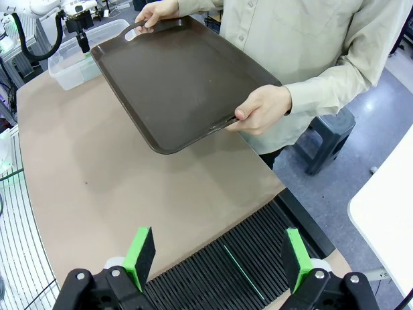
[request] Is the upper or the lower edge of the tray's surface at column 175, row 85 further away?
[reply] the upper edge
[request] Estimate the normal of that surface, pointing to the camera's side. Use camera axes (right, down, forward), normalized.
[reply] x=0.04, y=-0.52, z=-0.85
